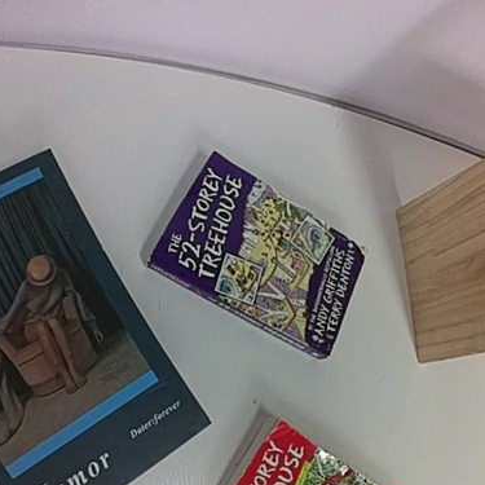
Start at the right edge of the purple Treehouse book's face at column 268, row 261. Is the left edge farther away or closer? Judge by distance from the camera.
Closer.

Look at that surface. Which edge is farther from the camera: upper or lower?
Upper.

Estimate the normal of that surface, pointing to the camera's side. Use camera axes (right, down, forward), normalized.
(0.35, -0.31, -0.89)

